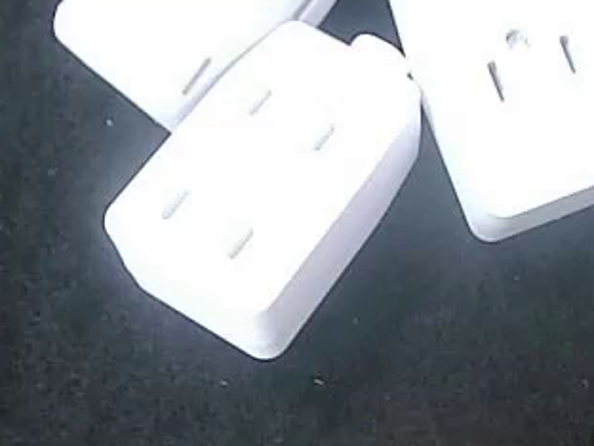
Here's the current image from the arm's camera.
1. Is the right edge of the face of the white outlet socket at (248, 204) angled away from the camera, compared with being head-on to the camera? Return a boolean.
False
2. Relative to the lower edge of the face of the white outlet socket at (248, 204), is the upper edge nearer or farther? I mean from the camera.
Farther
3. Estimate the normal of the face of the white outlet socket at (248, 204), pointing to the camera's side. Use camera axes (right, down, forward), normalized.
(-0.15, -0.45, -0.88)
